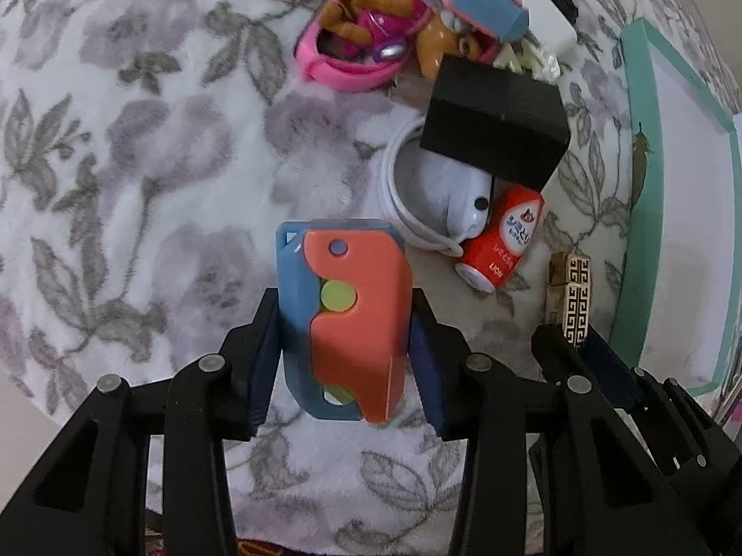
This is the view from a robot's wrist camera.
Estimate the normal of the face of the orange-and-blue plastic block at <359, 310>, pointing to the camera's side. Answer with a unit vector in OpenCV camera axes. (-0.06, 0.28, -0.96)
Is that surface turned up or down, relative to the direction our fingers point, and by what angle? 10° up
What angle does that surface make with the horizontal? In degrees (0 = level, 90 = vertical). 20°
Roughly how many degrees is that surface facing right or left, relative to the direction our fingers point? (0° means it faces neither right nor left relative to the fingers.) 9° left
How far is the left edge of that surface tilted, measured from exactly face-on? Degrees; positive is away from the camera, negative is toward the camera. 6
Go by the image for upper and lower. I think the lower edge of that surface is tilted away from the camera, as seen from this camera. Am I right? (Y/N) Y
